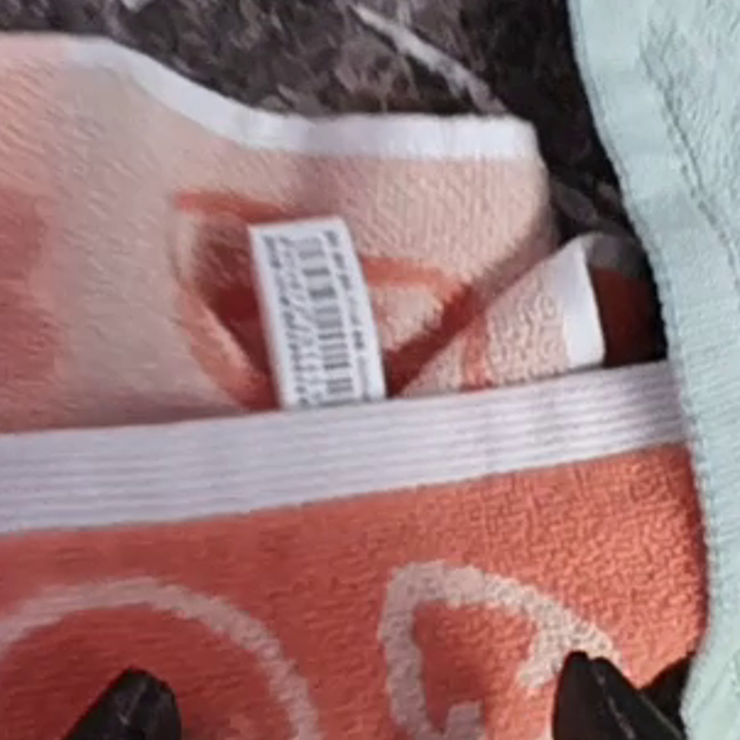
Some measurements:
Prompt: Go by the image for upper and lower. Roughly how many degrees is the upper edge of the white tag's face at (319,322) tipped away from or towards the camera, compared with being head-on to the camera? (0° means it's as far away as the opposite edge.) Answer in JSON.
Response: {"direction": "away", "degrees": 19}

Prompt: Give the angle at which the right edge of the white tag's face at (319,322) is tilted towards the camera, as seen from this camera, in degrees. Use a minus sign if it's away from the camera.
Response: -6

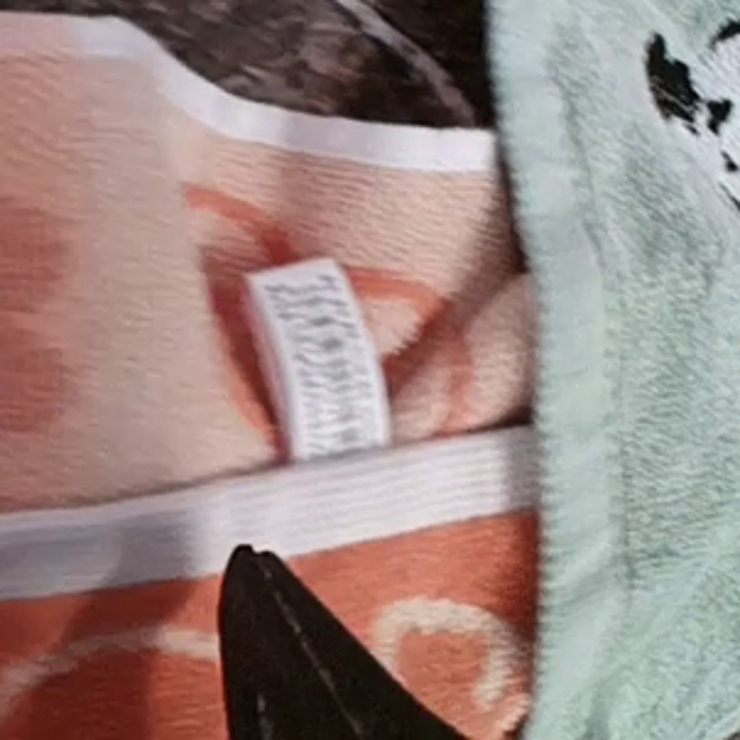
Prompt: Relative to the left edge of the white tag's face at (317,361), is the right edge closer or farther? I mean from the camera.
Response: farther

